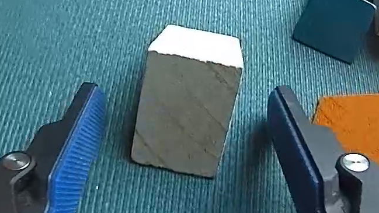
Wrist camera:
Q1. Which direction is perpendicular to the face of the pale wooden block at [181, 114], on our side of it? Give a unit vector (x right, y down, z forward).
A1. x=-0.09, y=0.38, z=-0.92

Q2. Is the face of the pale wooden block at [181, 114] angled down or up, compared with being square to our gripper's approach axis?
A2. Up

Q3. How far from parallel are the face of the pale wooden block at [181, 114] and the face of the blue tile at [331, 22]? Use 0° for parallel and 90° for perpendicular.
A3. 12 degrees

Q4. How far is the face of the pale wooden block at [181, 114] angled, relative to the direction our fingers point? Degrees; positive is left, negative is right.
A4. 7

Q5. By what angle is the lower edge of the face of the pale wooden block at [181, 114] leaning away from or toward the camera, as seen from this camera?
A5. 24 degrees away from the camera

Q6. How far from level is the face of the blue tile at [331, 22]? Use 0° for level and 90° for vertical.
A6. 46 degrees

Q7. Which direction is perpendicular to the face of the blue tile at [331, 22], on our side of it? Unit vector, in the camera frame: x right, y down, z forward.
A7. x=-0.28, y=0.34, z=-0.90

